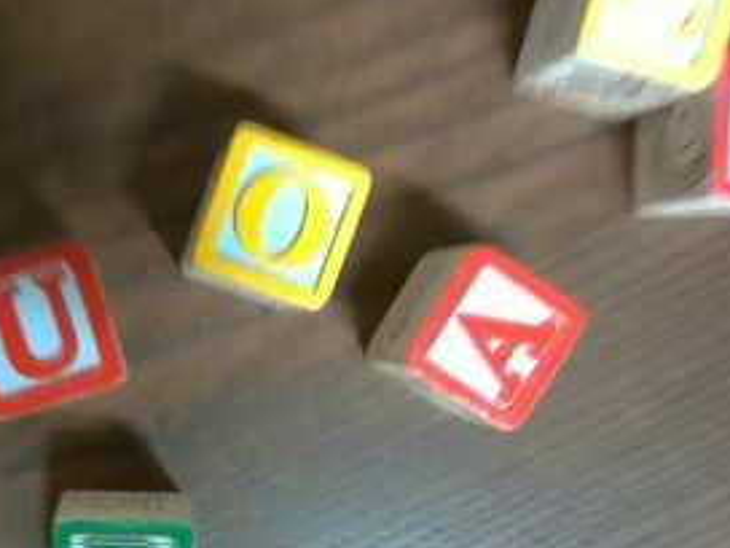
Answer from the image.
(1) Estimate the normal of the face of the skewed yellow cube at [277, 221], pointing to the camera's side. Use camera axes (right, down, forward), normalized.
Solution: (0.28, -0.04, -0.96)
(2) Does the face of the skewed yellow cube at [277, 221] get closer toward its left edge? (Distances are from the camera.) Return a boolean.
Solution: True
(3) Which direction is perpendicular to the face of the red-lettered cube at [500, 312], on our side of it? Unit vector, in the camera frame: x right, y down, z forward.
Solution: (0.29, -0.05, -0.96)
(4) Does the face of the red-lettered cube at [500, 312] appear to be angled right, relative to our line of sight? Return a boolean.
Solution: True
